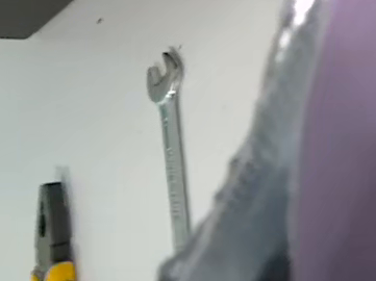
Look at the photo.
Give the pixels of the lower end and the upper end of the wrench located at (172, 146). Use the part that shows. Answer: (184, 250) and (161, 49)
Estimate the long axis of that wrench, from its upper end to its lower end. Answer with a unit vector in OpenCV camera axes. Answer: [0.16, 0.97, -0.18]
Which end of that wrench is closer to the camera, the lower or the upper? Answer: the lower end
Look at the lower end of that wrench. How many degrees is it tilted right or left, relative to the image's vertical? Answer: 7° right
